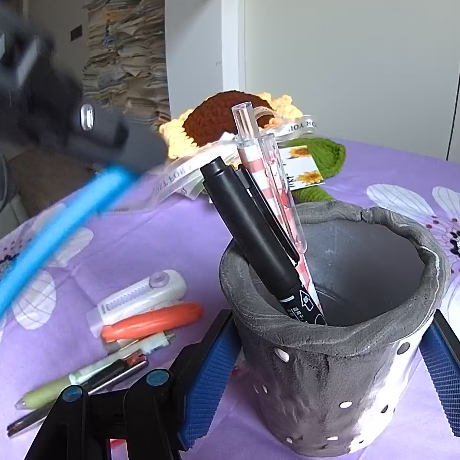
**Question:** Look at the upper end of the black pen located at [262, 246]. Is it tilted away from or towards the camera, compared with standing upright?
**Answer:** away

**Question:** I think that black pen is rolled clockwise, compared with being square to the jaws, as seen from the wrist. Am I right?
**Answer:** no

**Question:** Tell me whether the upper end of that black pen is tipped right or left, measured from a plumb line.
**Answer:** left

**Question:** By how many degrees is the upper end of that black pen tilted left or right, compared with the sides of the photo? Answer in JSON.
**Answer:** {"direction": "left", "degrees": 32}

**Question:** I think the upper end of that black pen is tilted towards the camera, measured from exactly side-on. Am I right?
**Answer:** yes

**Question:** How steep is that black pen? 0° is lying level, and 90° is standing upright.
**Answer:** 61 degrees

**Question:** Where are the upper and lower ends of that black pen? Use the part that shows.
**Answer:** [212, 160] and [317, 330]

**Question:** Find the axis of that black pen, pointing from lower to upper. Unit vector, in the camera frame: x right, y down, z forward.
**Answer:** [-0.52, -0.82, -0.22]

